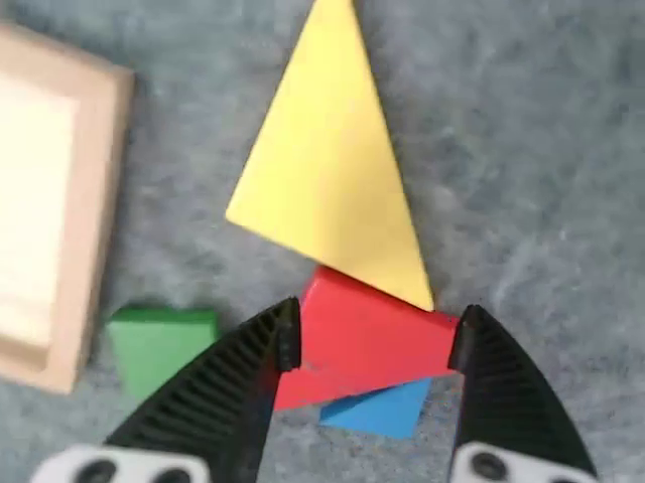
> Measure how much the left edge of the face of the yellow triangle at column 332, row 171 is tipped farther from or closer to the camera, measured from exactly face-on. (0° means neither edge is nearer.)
Farther by 1 degree
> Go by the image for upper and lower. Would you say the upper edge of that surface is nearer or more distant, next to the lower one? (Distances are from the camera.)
Nearer
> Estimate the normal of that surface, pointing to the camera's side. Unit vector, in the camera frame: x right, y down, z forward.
(-0.04, 0.50, -0.87)
